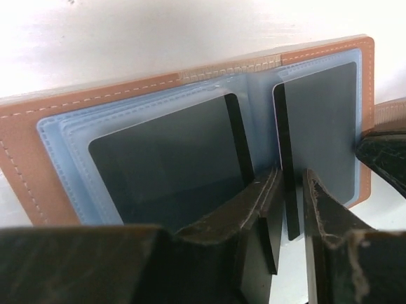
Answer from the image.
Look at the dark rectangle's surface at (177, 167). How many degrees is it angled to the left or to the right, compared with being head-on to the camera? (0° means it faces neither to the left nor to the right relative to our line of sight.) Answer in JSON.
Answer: {"direction": "right", "degrees": 14}
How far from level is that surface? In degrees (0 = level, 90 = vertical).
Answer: 2°
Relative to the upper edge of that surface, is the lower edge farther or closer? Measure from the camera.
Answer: farther
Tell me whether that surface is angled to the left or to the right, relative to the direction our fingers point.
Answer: right
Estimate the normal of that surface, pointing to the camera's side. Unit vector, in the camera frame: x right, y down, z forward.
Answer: (0.29, 0.33, -0.90)
